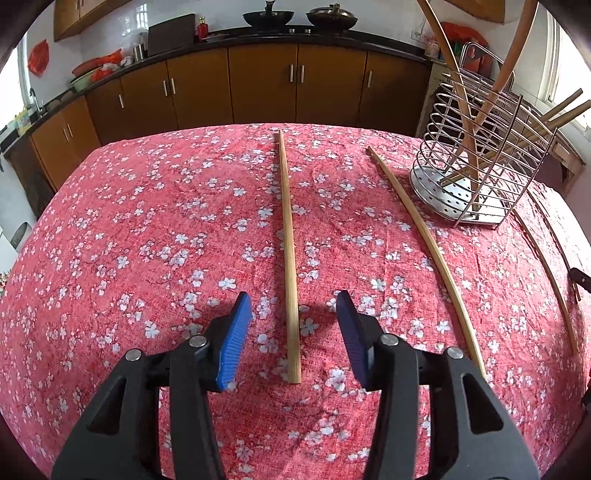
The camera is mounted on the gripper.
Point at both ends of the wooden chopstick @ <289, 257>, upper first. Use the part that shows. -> <282, 130> and <297, 383>
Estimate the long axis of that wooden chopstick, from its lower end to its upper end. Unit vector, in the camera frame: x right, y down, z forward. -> [-0.06, -0.78, 0.62]
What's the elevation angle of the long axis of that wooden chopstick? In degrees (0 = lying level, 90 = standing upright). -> 0 deg
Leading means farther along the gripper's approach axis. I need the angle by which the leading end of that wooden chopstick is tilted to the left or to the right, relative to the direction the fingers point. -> To the left by 4 deg
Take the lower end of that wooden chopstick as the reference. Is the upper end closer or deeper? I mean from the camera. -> Deeper
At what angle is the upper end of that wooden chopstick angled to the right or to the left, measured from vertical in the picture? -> To the left by 3 deg
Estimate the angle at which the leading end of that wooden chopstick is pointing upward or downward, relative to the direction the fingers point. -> Upward by 36 deg
